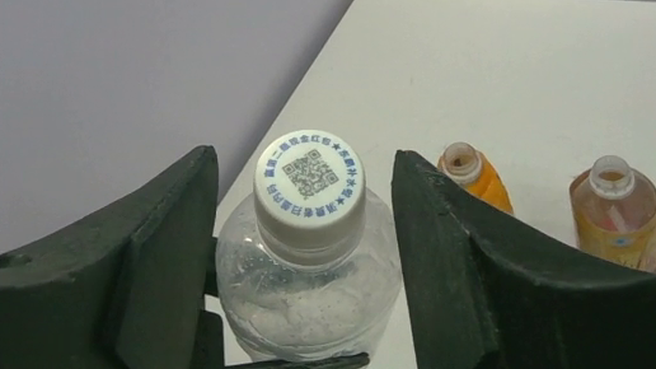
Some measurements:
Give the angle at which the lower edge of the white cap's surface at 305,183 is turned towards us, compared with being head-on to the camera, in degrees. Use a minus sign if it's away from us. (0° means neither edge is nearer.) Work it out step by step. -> Normal (right, down, forward): (0.02, -0.25, -0.97)
Result: 14
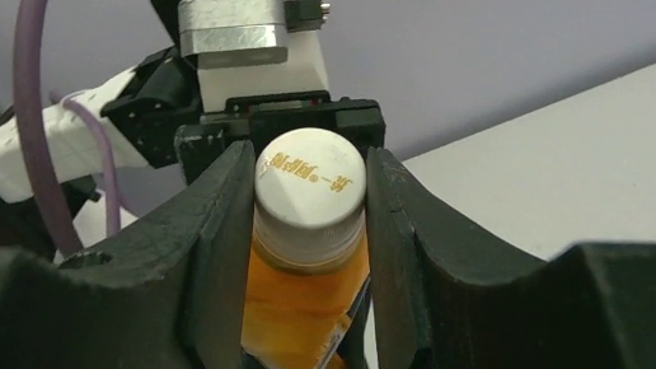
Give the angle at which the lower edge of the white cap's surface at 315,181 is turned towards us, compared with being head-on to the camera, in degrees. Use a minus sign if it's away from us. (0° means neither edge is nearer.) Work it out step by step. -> Normal (right, down, forward): (0.03, -0.39, -0.92)
Result: 23
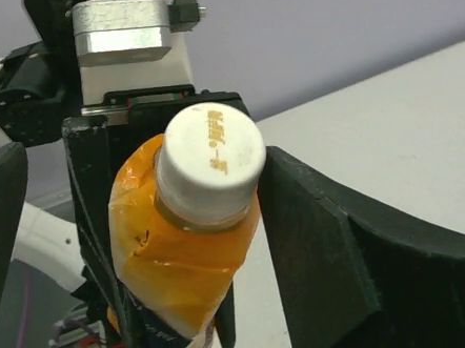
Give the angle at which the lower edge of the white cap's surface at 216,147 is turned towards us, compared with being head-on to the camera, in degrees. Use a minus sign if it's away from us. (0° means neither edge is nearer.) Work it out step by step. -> Normal (right, down, forward): (0.20, -0.49, -0.85)
Result: 33
